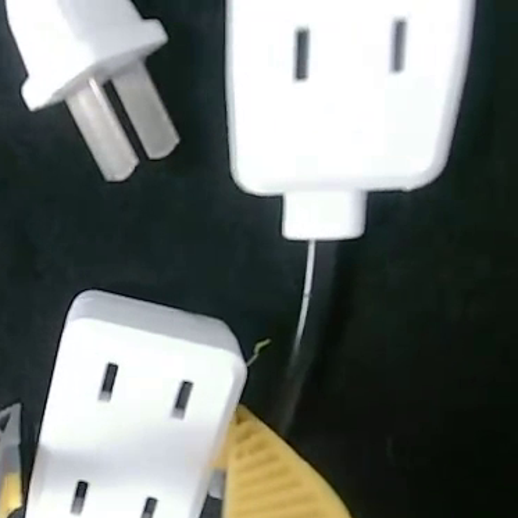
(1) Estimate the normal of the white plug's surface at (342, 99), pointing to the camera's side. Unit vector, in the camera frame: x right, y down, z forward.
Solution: x=0.05, y=0.23, z=-0.97
